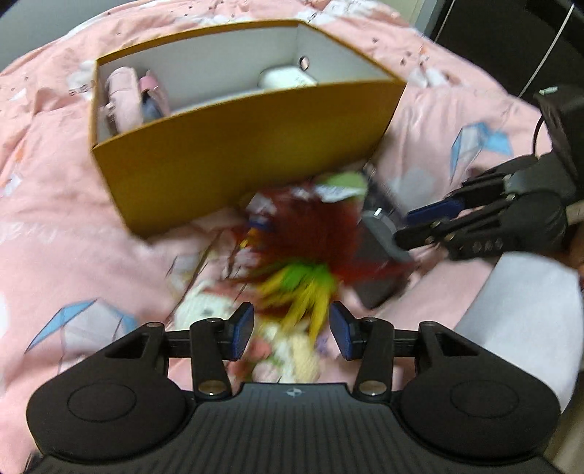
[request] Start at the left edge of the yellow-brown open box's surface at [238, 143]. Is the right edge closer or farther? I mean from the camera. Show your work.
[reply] Normal (right, down, forward): [0.51, 0.77, -0.39]
Result: farther
